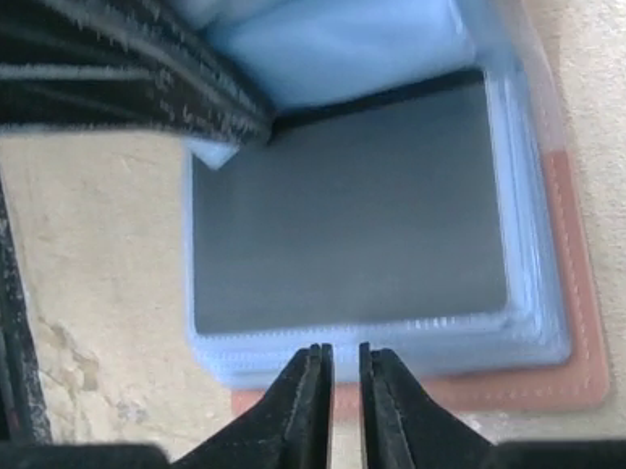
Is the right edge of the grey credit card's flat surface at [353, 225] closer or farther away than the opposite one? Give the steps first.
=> Normal (right, down, forward): [-0.54, 0.00, -0.84]
Result: Closer
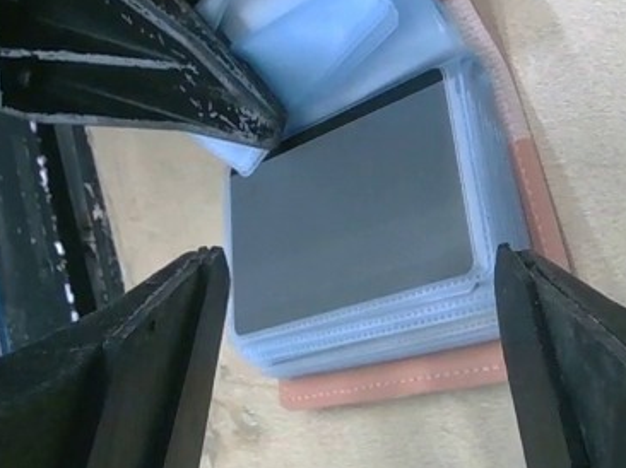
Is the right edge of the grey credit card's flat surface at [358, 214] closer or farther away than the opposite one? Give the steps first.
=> Normal (right, down, forward): [-0.69, -0.07, -0.72]
Result: Closer
